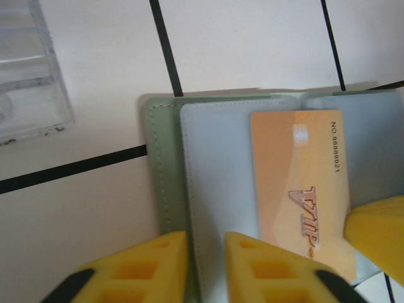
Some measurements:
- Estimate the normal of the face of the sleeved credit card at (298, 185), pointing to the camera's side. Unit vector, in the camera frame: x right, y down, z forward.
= x=0.39, y=-0.05, z=-0.92
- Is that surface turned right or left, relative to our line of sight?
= right
